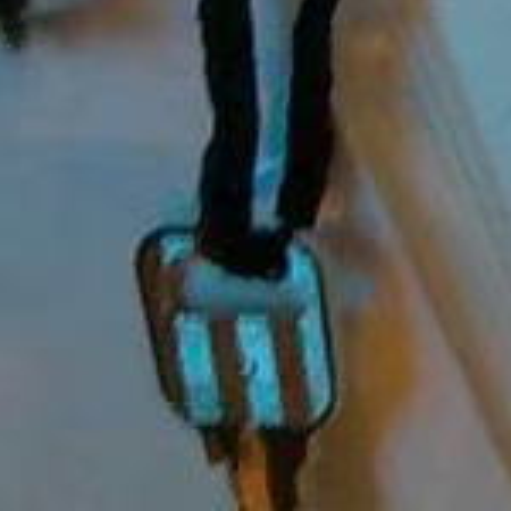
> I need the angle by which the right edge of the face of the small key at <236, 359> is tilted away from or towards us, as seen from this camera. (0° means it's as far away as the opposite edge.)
towards by 32 deg
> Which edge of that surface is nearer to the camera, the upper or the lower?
upper
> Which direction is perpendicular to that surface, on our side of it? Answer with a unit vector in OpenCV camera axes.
(-0.47, 0.40, -0.79)
